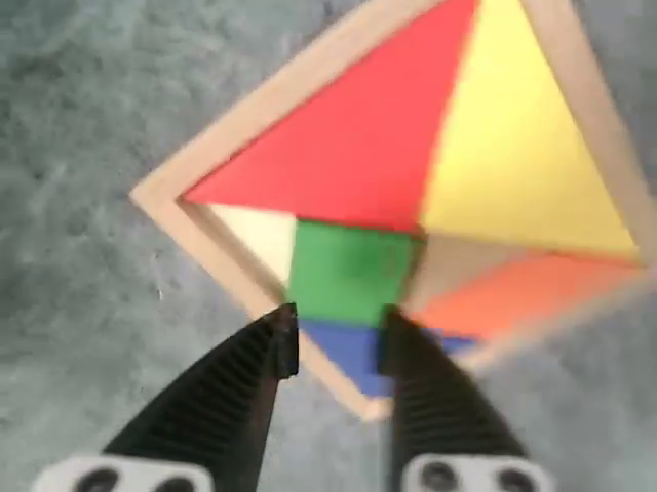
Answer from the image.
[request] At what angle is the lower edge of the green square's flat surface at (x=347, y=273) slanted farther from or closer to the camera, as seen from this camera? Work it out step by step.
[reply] Normal (right, down, forward): (-0.04, 0.47, -0.88)
Result: farther by 31°
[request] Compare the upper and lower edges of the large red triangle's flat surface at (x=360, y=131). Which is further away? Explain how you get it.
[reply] Normal (right, down, forward): (-0.06, 0.49, -0.87)
Result: lower
